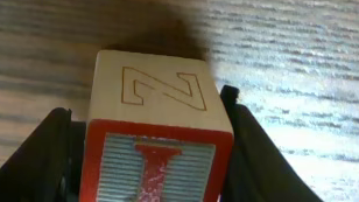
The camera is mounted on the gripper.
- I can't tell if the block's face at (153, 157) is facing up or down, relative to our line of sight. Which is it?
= Down.
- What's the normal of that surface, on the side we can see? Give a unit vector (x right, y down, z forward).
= x=0.12, y=0.52, z=-0.84
